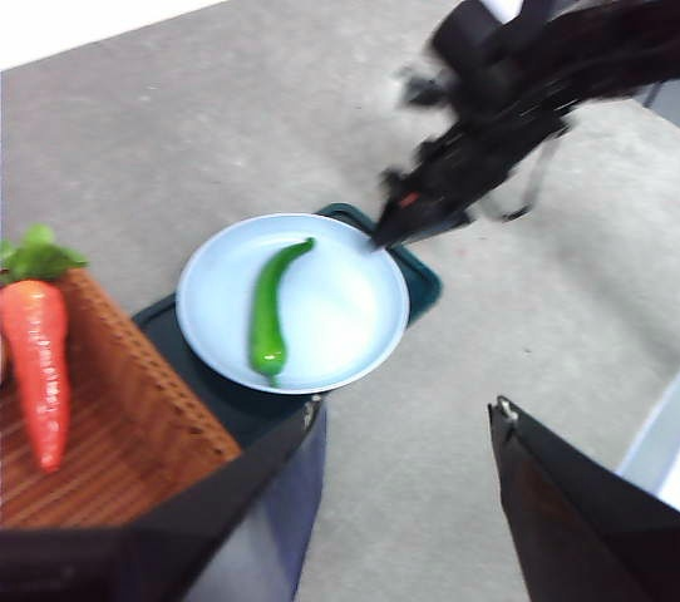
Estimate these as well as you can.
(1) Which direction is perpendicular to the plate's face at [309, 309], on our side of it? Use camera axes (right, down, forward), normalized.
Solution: (0.09, -0.58, -0.81)
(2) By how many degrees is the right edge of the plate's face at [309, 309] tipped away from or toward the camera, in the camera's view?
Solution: 3° away
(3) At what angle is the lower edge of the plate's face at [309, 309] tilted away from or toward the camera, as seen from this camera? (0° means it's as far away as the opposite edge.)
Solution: 35° toward
